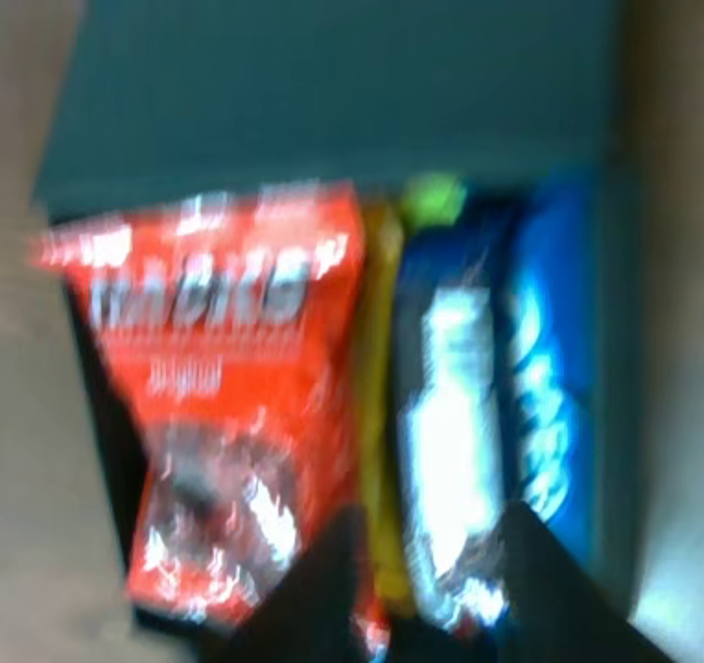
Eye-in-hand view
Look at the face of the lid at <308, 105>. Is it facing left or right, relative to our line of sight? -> left
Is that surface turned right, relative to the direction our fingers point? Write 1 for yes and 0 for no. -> 0
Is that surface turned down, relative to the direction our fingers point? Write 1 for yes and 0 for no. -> 0
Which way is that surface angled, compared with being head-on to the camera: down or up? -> up
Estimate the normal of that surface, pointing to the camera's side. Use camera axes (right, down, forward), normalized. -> (-0.50, -0.20, -0.84)
